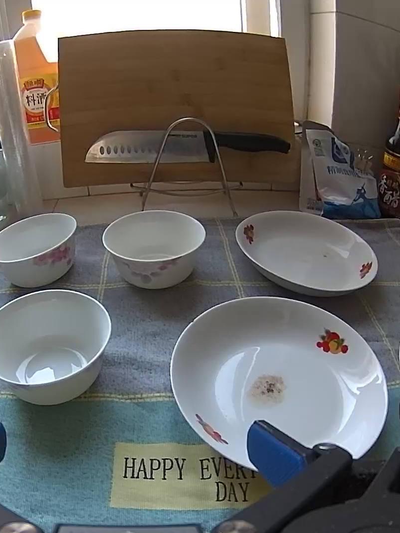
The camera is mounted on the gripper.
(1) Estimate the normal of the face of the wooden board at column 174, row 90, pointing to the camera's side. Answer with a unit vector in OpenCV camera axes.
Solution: [0.13, 0.18, -0.98]
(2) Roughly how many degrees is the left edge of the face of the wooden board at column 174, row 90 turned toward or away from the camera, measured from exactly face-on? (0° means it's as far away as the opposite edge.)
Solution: 4 deg toward the camera
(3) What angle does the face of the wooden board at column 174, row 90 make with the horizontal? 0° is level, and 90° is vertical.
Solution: 66 deg
